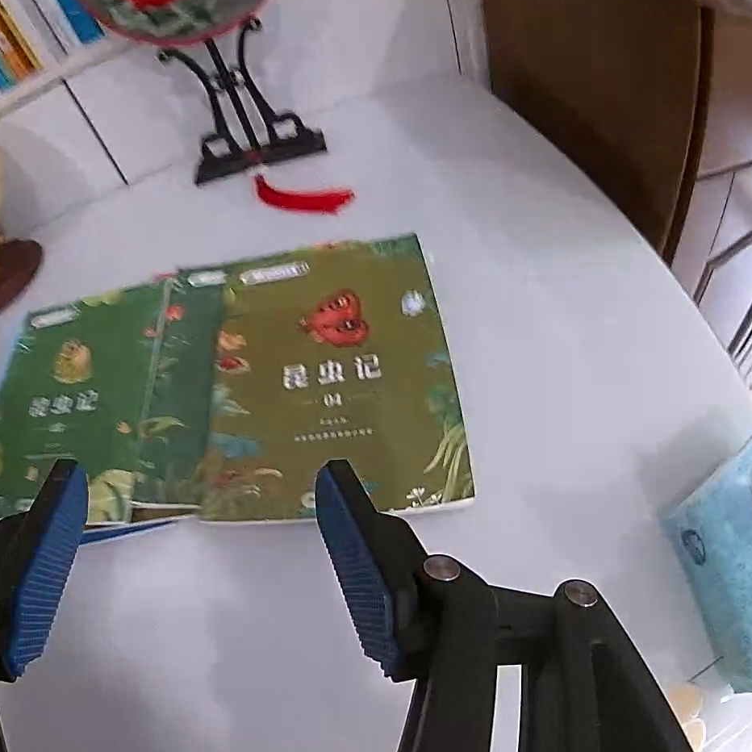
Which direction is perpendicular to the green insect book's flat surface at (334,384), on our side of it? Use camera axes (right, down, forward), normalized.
(-0.08, -0.54, -0.83)
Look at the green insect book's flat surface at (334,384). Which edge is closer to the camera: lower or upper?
Lower.
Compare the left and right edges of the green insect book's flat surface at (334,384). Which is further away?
Left.
